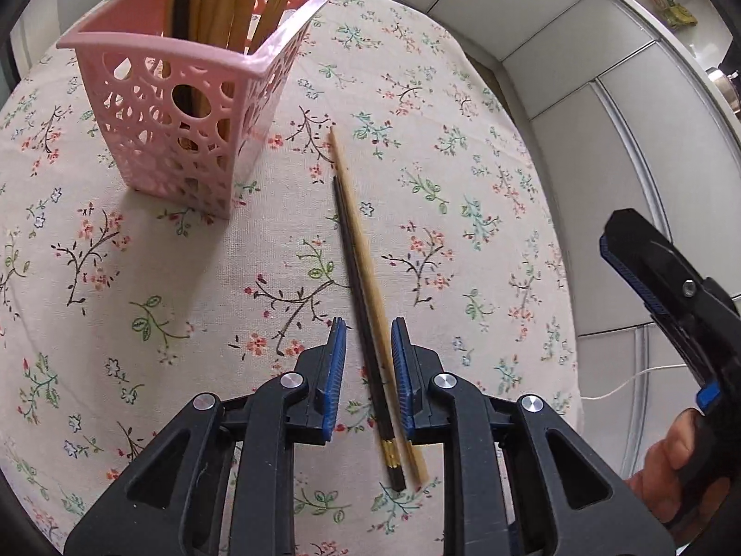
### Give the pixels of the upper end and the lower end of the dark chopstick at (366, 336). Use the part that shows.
(335, 176) and (400, 492)

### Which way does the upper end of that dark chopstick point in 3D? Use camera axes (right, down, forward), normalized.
(-0.20, -0.97, 0.13)

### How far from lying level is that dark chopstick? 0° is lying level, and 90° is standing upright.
0°

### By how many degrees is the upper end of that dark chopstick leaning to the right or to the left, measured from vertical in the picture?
12° left

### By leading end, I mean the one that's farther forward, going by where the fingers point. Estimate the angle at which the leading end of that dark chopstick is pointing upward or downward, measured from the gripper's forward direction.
63° up

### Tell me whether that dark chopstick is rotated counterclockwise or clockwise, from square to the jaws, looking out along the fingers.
CCW

